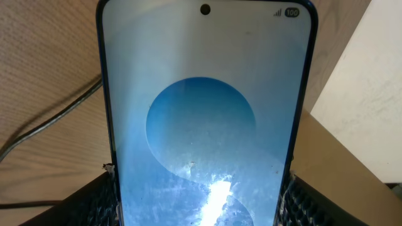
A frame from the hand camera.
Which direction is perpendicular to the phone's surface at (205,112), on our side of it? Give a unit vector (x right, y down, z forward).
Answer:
(-0.04, 0.30, -0.95)
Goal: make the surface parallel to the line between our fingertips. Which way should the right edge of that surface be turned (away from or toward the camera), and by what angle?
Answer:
turn it 2 deg away from the camera
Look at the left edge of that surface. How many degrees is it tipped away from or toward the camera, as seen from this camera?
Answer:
1 deg away
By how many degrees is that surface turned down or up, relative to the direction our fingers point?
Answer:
9 deg up
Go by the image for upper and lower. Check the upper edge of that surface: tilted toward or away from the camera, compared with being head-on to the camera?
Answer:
toward
